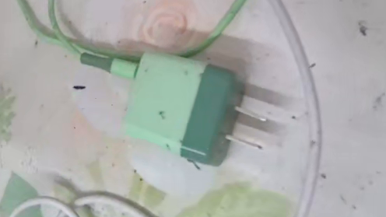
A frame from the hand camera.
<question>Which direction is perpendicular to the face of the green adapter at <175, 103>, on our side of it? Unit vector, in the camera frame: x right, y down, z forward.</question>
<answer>[-0.30, -0.14, -0.94]</answer>
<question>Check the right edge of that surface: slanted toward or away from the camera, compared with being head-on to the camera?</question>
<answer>Toward</answer>
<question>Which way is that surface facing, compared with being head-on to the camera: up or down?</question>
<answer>Up</answer>
